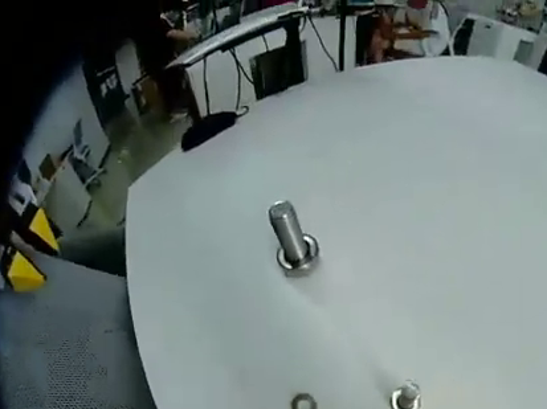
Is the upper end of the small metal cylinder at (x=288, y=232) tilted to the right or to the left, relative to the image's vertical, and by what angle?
To the left by 21 degrees

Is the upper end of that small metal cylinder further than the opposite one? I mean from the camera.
No

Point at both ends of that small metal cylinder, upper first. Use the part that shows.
(x=277, y=202) and (x=300, y=263)

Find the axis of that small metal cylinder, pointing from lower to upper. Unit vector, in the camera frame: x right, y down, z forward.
[-0.31, -0.75, -0.58]

